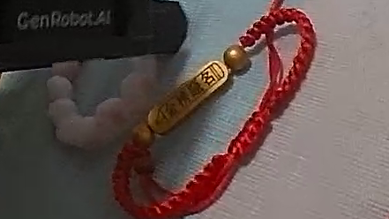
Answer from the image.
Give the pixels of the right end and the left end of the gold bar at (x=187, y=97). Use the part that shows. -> (x=226, y=65) and (x=150, y=129)
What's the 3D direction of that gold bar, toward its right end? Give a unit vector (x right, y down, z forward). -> (0.79, -0.62, -0.04)
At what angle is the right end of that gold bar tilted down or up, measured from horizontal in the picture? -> up by 40°
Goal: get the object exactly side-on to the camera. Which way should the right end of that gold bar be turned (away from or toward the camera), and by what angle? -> turn it away from the camera by 2°
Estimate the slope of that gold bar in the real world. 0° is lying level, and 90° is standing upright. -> 3°
